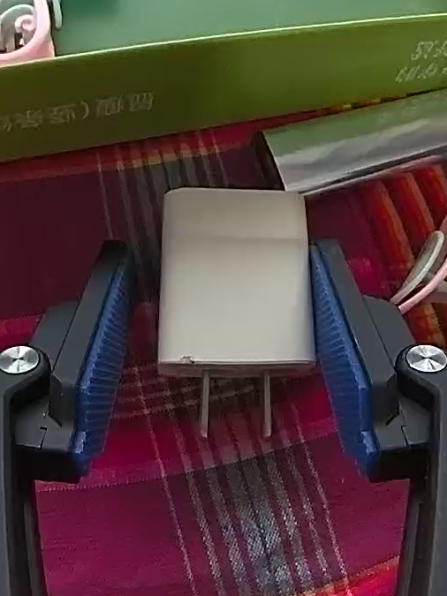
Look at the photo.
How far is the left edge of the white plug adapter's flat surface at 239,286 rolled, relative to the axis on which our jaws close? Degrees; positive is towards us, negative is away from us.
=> 5
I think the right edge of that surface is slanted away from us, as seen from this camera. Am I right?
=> Yes.
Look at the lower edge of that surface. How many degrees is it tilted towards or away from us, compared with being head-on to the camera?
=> 14 degrees towards us.
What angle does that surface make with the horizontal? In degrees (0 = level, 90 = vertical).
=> 4 degrees.
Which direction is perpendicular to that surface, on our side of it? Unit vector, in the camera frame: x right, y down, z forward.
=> x=0.12, y=-0.22, z=-0.97
